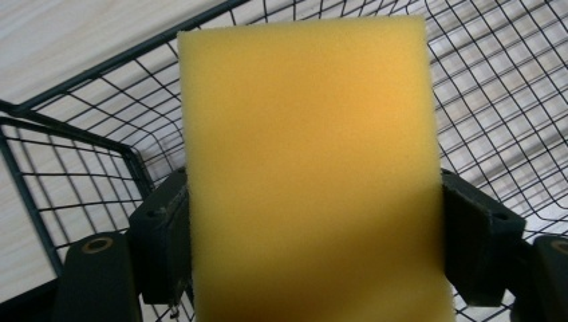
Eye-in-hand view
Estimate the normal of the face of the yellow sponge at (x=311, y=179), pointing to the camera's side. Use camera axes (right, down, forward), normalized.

(0.04, 0.02, -1.00)

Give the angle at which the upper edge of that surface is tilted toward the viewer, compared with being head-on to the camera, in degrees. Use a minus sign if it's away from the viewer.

5

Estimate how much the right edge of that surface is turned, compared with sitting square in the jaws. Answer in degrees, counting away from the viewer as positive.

2

